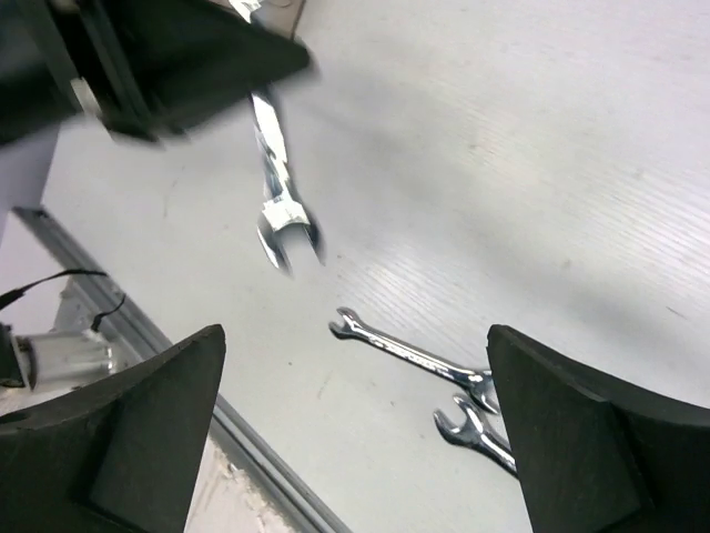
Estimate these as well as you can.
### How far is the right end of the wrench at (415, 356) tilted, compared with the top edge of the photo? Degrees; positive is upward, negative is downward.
-25

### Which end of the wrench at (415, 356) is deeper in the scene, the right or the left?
Left

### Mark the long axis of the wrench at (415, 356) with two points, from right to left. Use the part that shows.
(505, 397) and (332, 317)

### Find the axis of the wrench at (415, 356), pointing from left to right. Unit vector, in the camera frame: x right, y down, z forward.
x=0.81, y=0.30, z=-0.50

